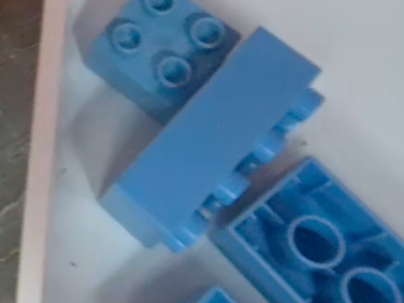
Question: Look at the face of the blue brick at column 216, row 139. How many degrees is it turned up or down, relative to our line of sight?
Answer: up by 13 degrees

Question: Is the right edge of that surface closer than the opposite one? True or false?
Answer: false

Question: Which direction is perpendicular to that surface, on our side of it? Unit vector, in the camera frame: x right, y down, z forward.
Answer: (0.27, -0.20, -0.94)

